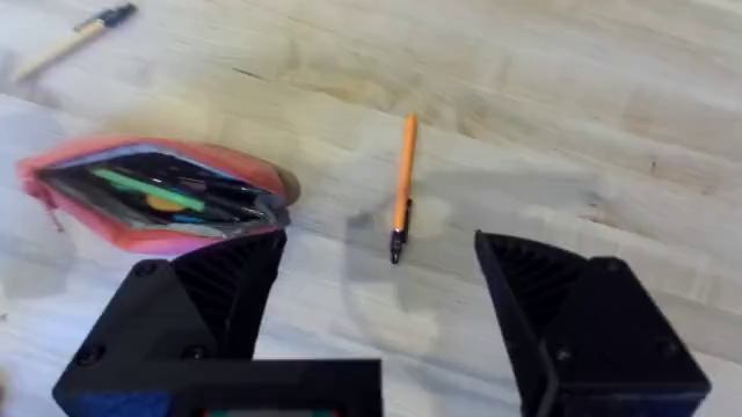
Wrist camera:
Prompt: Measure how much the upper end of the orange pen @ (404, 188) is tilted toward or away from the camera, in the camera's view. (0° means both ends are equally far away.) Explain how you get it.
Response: Ends: upper (412, 112); lower (396, 263)
Axis, lower to upper (right, down, forward): (0.10, -0.99, 0.01)
Result: 4° away from the camera

